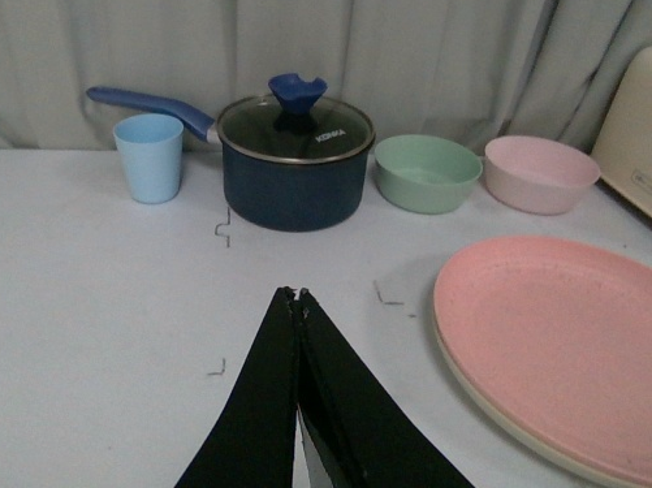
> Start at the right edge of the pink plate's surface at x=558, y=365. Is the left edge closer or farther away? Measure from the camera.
Closer
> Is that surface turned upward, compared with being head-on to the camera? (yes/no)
Yes
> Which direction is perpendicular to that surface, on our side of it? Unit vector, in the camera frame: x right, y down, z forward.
(0.11, -0.80, -0.59)
